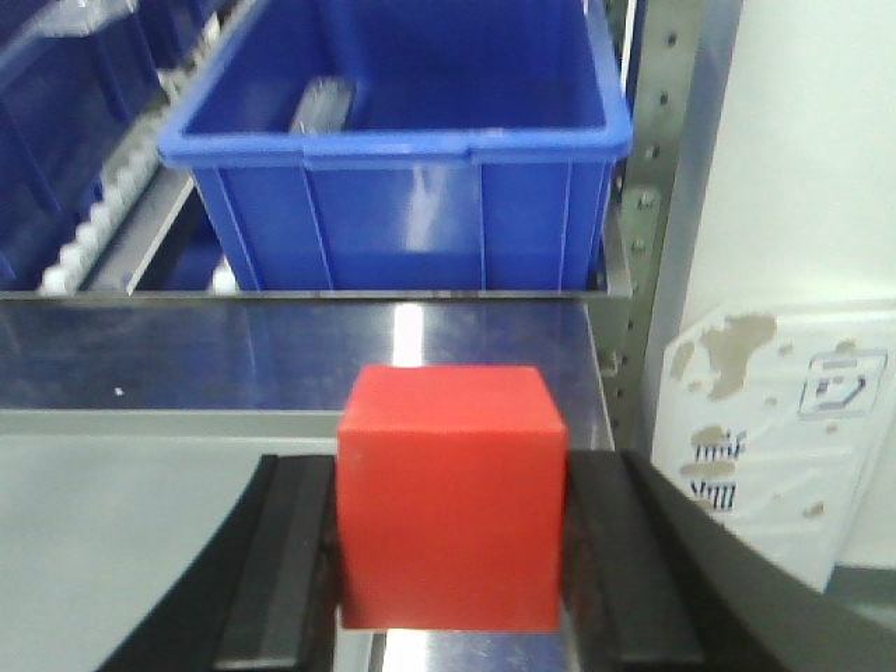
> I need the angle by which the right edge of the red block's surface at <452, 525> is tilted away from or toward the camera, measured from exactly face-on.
6° away from the camera.
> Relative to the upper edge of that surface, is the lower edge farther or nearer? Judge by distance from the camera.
Farther.
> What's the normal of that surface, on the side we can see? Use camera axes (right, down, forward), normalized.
(0.08, 0.37, -0.93)
